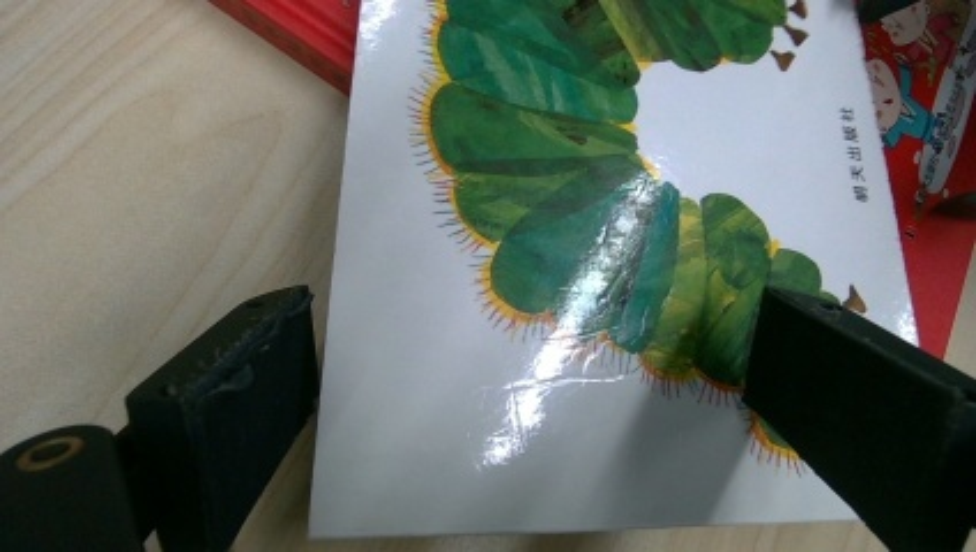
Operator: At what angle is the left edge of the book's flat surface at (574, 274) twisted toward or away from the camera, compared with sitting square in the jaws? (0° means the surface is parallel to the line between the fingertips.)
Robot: Toward by 13°
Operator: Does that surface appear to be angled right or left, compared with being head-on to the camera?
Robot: Right
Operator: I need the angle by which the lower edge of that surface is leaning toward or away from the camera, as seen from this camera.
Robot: Toward by 14°
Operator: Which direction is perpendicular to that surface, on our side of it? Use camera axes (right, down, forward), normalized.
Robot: [0.22, -0.22, -0.95]
